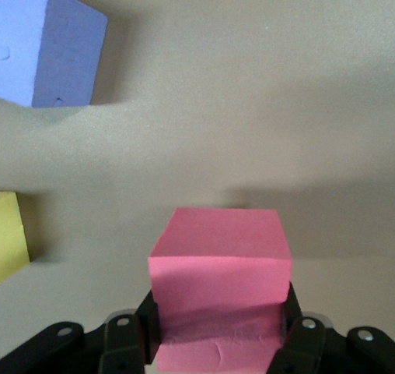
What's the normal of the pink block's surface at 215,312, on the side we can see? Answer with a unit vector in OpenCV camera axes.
[-0.11, 0.26, -0.96]

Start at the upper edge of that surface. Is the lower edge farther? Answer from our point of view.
yes

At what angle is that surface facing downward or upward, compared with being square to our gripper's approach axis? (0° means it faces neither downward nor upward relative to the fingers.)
11° downward

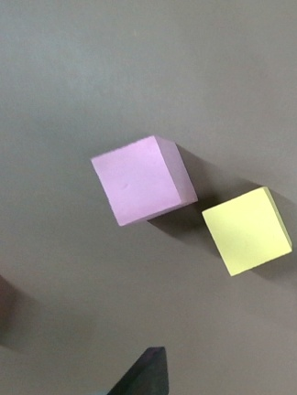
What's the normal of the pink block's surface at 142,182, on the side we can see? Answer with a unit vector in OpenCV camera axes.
[-0.35, 0.00, -0.94]

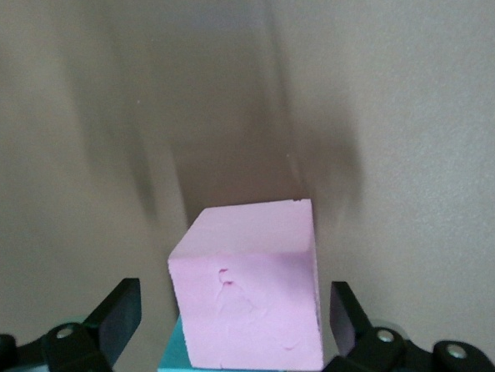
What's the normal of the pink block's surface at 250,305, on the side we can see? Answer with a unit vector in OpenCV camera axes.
[-0.17, 0.31, -0.93]

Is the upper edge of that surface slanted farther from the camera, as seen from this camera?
no

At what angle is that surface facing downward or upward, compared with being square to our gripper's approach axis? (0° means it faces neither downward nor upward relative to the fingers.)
11° downward

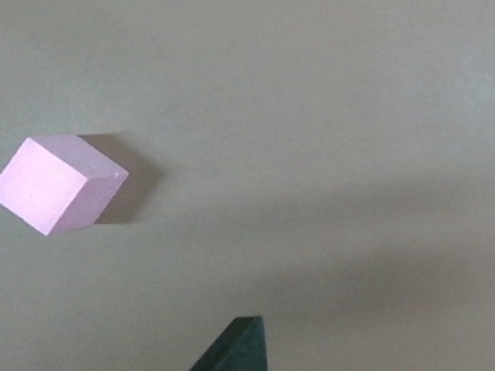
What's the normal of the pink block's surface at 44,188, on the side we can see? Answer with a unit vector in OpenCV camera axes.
[-0.38, 0.06, -0.92]

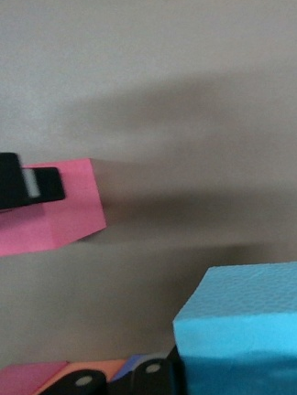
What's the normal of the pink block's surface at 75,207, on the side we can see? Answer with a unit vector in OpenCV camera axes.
[0.87, -0.16, -0.46]

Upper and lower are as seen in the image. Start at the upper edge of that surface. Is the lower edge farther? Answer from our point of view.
no

